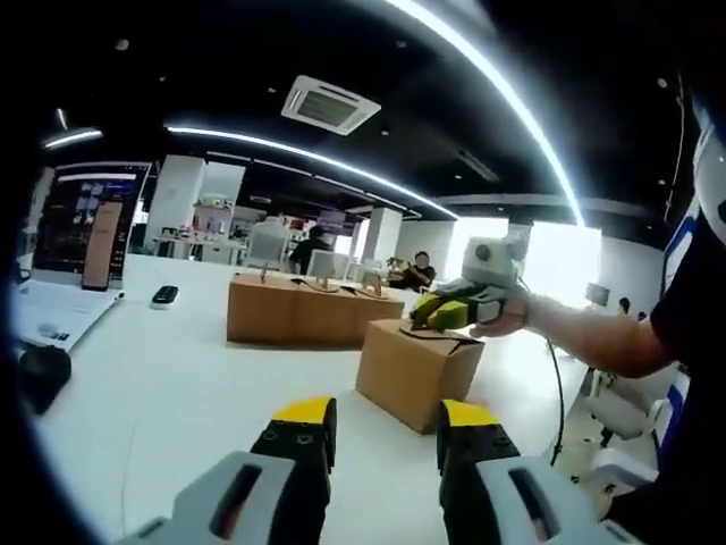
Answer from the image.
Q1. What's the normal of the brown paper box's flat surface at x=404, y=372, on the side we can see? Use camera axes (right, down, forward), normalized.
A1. x=-0.72, y=-0.09, z=-0.69

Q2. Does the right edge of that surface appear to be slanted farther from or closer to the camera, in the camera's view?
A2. Closer.

